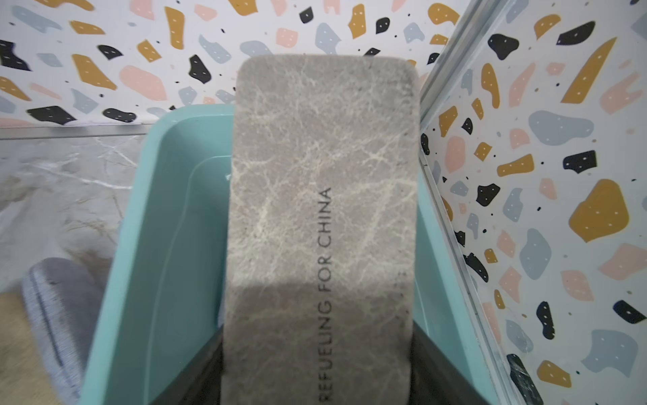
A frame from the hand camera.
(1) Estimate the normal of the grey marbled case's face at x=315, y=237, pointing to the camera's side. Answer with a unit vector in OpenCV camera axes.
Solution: x=0.07, y=-0.09, z=-0.99
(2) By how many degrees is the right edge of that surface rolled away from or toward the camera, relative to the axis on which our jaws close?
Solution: away by 3 degrees
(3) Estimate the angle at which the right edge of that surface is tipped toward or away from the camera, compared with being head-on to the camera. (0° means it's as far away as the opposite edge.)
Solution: away by 2 degrees
